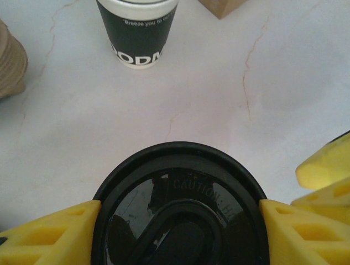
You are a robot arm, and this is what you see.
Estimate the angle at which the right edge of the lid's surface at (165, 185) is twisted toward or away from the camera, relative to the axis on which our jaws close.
1° toward
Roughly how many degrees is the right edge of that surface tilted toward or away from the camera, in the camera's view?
5° toward
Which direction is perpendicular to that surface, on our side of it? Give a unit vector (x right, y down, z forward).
x=-0.04, y=-0.35, z=-0.94
